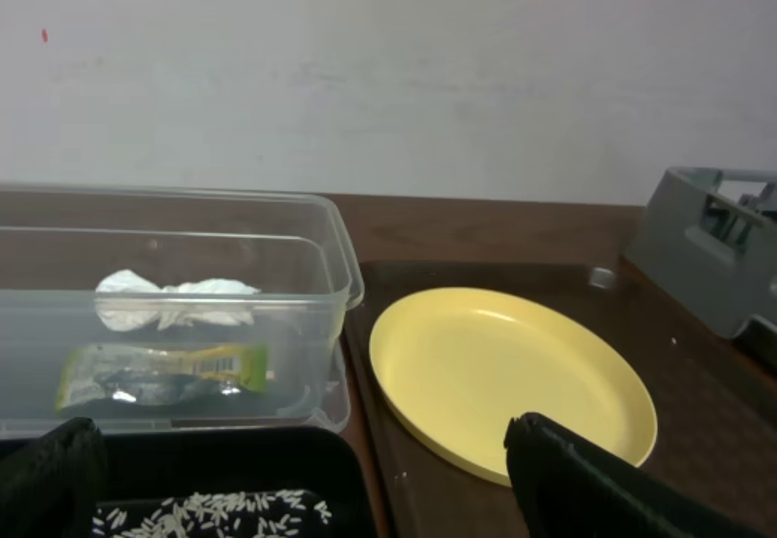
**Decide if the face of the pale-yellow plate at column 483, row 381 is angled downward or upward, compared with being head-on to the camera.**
Up

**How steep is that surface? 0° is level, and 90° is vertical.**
2 deg

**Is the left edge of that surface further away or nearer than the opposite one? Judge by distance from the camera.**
Nearer

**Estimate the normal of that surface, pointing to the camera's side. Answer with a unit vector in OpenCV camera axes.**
(0.18, -0.83, -0.54)

